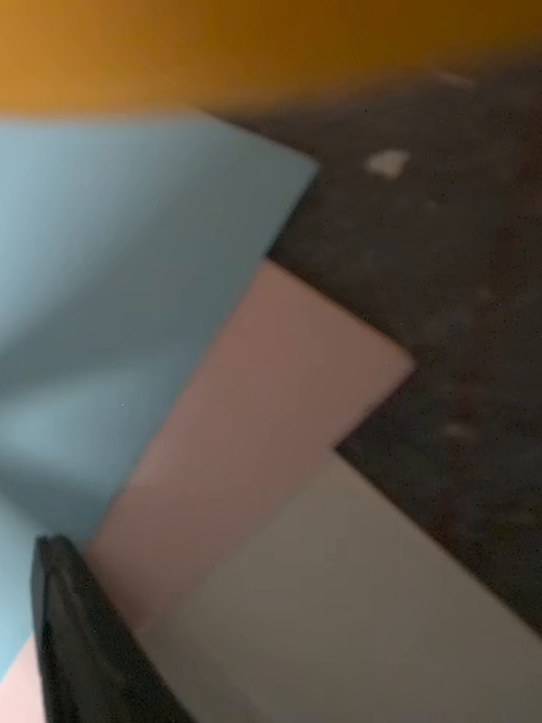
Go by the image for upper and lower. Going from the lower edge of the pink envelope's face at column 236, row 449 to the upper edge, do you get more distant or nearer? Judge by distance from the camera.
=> Nearer.
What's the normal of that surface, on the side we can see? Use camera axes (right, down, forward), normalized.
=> [-0.20, 0.29, -0.94]
